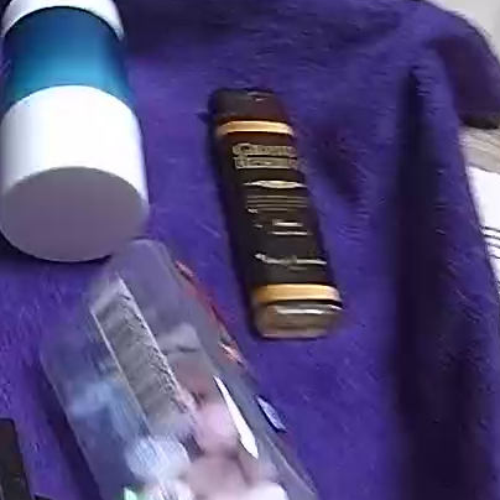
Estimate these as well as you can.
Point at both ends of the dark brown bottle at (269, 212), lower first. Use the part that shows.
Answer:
(299, 341) and (233, 84)
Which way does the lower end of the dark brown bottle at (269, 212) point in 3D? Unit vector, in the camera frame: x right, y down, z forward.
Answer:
[0.18, 0.81, -0.56]
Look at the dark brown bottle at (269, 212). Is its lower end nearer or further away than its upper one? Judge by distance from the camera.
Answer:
nearer
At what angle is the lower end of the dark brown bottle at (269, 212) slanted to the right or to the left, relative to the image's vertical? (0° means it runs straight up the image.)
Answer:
right by 14 degrees
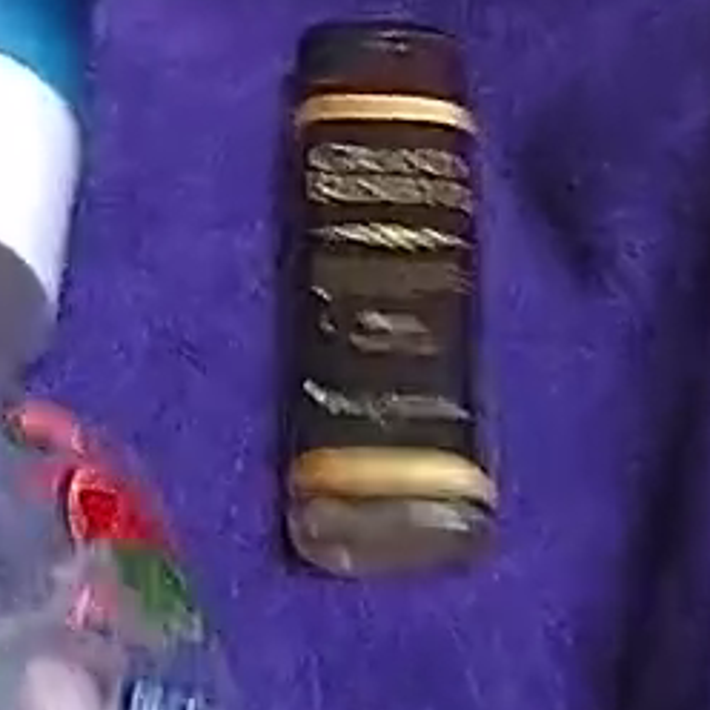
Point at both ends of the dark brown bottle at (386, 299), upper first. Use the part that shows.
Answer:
(379, 23) and (389, 576)
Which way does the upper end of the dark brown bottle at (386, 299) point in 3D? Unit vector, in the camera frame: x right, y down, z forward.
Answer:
[0.00, -0.82, 0.58]
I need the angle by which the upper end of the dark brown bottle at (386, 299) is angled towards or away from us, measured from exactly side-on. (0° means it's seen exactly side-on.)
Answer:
away by 38 degrees
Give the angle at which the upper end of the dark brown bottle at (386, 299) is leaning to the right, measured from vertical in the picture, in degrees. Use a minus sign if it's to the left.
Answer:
-1
